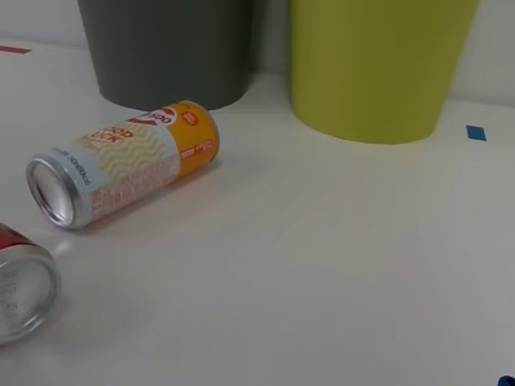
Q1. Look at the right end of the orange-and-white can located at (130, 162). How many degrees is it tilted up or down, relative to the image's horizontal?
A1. Up by 25°.

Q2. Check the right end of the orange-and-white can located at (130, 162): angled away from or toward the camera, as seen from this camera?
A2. Away from the camera.

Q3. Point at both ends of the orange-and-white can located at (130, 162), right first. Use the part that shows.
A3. (214, 122) and (39, 205)

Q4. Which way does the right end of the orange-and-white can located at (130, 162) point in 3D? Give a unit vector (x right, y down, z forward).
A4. x=0.61, y=-0.41, z=0.68

